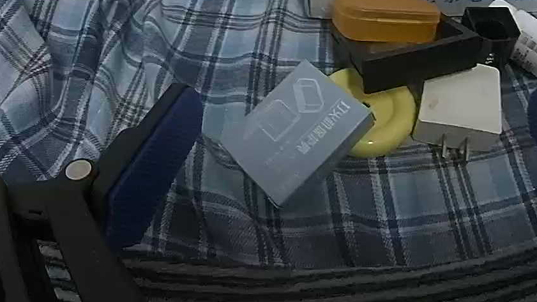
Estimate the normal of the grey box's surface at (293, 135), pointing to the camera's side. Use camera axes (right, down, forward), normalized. [-0.30, -0.26, -0.92]
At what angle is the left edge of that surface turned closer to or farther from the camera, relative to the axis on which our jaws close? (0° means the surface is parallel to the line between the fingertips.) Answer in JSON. {"direction": "farther", "degrees": 6}
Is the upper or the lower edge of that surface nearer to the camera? the lower edge
